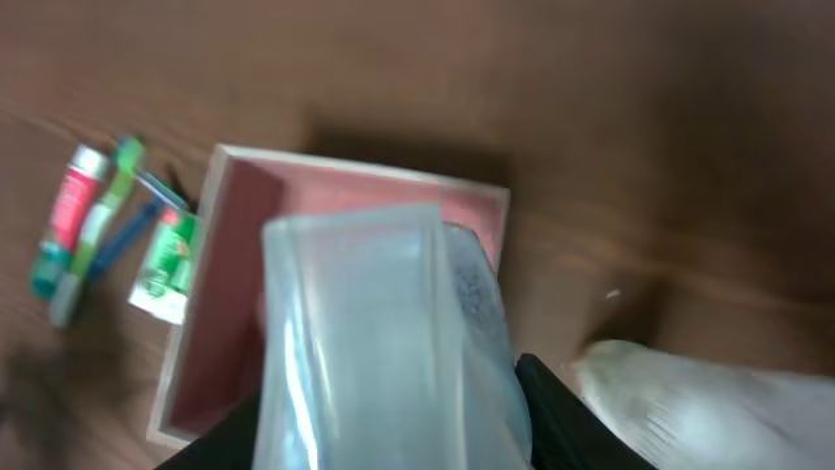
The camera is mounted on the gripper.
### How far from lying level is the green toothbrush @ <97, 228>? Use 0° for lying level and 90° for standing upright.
2°

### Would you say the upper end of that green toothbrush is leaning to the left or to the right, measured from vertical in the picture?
To the right

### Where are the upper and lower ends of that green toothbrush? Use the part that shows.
<140, 141> and <49, 325>

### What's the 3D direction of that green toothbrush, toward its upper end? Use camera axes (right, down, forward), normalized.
(0.39, -0.92, 0.08)

